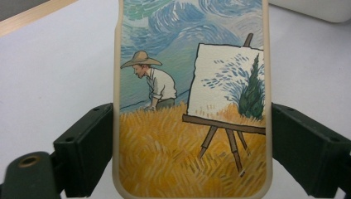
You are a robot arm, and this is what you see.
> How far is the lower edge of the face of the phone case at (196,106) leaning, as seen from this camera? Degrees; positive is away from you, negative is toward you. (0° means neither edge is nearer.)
-2
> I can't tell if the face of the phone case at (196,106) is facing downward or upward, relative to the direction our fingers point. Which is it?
up
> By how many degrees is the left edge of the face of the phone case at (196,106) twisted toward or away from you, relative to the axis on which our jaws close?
away by 1 degree
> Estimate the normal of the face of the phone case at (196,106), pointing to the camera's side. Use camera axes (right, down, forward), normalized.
[-0.01, -0.07, -1.00]
